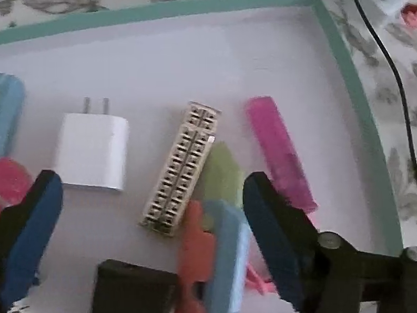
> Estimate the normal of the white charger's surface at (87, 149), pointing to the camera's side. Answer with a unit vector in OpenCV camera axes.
(0.14, -0.24, -0.96)
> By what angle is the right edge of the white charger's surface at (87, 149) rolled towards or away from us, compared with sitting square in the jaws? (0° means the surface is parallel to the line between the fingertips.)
2° towards us
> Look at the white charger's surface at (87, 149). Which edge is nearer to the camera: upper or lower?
The lower edge
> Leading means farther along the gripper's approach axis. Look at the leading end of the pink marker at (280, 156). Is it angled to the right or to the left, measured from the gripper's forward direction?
To the left
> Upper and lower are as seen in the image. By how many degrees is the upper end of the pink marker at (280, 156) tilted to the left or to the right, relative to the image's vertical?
23° to the left
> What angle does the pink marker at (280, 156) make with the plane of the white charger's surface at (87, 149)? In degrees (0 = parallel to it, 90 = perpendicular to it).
18°
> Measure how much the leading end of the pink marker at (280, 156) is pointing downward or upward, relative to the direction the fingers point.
32° upward
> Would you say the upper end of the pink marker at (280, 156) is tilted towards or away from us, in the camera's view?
Away from us
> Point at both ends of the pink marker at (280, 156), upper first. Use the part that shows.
(253, 96) and (305, 216)
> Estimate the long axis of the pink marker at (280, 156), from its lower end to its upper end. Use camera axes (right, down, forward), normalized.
(-0.26, -0.84, 0.48)
